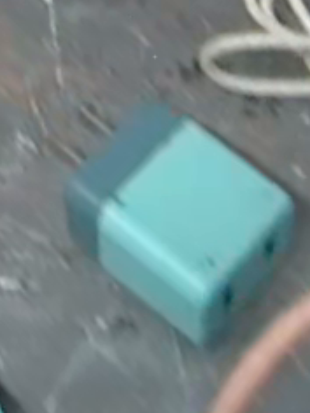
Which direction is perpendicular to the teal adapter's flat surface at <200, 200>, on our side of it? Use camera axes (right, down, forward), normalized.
x=0.01, y=-0.53, z=-0.85

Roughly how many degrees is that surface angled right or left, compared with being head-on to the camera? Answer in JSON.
{"direction": "right", "degrees": 3}

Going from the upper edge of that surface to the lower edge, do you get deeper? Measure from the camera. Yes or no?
No.

